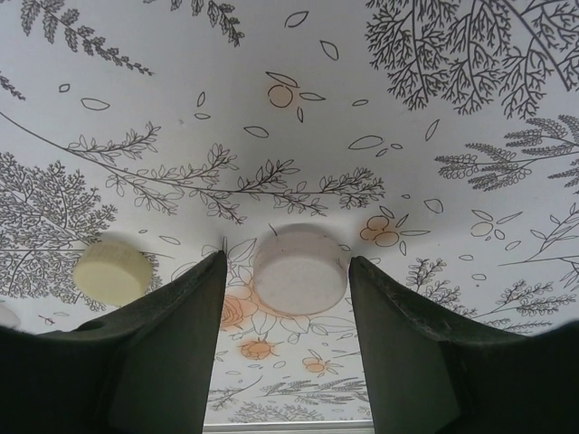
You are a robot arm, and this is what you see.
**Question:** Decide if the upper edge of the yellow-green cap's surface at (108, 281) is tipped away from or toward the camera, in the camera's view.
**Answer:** toward

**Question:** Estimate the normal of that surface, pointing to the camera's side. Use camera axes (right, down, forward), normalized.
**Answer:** [-0.02, 0.58, -0.81]

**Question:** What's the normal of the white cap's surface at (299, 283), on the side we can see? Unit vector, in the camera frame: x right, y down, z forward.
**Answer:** [0.01, 0.58, -0.82]

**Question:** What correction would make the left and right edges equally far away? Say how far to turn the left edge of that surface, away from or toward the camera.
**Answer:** turn it away from the camera by 3 degrees

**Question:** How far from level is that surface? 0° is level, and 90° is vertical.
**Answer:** 5 degrees

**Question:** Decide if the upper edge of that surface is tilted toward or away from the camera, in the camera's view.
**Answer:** toward

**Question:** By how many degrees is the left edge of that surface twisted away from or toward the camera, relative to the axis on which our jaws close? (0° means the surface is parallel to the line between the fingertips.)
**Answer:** toward by 1 degree

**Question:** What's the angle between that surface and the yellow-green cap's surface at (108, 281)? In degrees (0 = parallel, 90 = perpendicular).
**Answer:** 2 degrees

